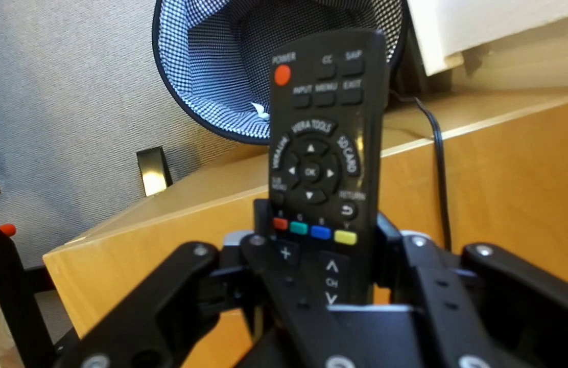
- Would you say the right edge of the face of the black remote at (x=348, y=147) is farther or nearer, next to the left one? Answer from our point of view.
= nearer
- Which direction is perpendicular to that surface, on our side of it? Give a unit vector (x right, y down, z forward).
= x=-0.50, y=0.08, z=-0.86
